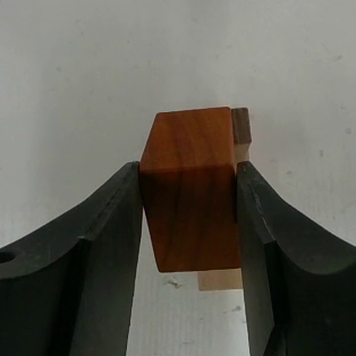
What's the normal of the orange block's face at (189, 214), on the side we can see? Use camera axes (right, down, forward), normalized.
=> (-0.04, 0.54, -0.84)
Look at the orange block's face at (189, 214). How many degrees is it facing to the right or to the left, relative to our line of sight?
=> 1 deg to the left.
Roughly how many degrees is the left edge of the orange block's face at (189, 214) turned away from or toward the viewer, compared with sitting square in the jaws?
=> 1 deg toward the viewer.
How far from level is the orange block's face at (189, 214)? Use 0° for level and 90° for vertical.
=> 40 deg.
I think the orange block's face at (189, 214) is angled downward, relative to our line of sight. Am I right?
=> Yes.
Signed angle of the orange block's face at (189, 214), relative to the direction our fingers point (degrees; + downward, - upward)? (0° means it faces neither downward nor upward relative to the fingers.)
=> -25
